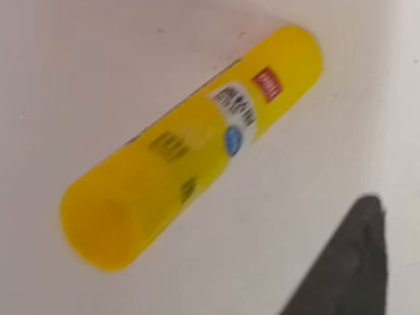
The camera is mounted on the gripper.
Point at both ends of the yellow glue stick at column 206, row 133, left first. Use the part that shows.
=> column 74, row 250 and column 313, row 38
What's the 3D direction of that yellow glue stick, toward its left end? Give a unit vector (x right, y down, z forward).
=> x=-0.59, y=0.52, z=-0.62
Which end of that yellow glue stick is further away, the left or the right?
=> Right
